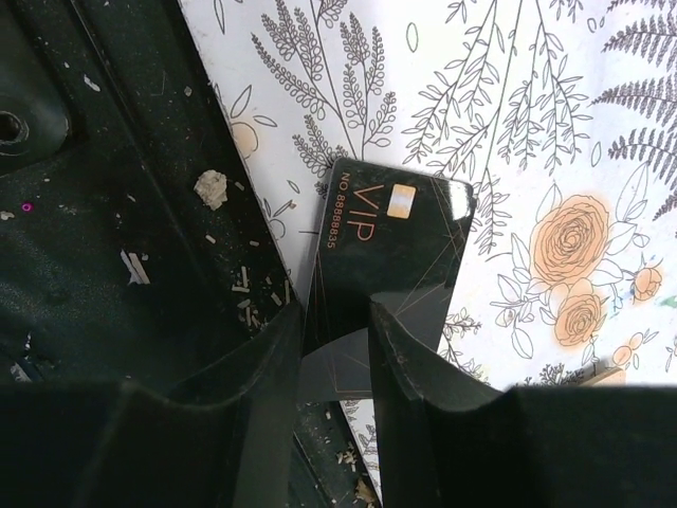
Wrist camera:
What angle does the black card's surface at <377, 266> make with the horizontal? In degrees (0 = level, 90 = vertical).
1 degree.
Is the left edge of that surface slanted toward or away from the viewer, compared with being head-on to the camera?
Toward the viewer.
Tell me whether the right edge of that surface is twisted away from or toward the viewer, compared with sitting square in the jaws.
Away from the viewer.
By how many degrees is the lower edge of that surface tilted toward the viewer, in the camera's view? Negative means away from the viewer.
-23
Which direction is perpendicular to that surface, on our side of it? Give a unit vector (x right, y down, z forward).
[0.27, 0.34, -0.90]
